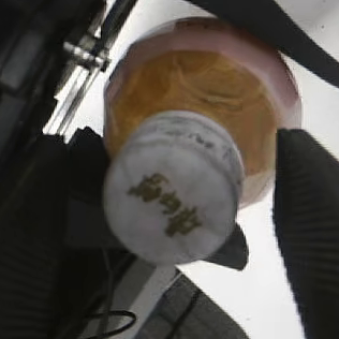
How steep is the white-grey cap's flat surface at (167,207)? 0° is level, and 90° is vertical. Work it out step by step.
Normal (right, down, forward): x=-0.15, y=0.33, z=-0.93
Up: x=-0.16, y=0.35, z=-0.92
Result: 1°
